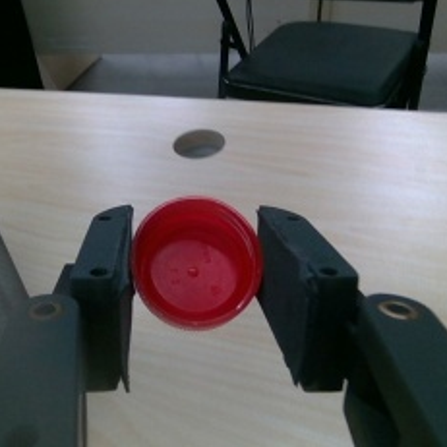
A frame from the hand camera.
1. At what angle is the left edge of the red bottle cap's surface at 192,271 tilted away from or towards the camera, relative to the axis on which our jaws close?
Away by 2 degrees
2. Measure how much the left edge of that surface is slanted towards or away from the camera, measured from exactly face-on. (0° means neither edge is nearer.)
Towards by 3 degrees
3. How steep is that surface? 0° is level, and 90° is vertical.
30 degrees
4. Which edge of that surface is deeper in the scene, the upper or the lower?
Upper
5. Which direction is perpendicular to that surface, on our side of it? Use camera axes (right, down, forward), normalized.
x=0.12, y=-0.30, z=-0.95
